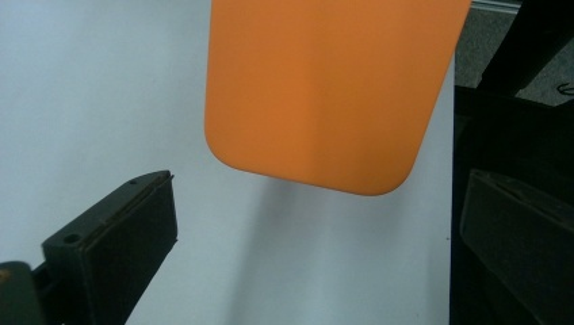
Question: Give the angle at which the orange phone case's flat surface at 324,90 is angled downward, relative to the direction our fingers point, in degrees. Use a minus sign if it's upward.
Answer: 5

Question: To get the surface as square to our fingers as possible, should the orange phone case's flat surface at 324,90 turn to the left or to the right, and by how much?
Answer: Turn it 7° right

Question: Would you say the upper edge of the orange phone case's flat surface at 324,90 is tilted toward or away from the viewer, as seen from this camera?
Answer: Toward

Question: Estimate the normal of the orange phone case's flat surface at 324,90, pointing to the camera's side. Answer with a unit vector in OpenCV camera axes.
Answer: [-0.12, 0.38, -0.92]

